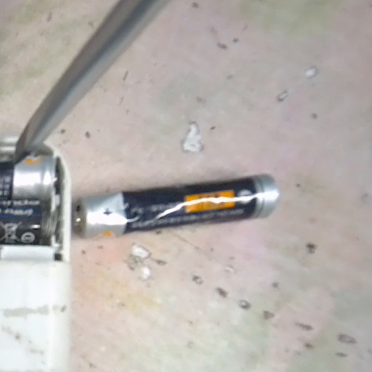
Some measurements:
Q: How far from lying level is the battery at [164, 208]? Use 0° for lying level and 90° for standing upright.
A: 4 deg
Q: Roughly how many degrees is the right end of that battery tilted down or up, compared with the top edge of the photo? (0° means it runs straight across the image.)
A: 7 deg up
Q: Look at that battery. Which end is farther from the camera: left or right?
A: Right
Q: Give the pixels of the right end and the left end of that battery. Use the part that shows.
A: [278, 193] and [73, 220]
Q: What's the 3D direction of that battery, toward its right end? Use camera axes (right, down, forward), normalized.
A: (0.86, -0.07, 0.50)
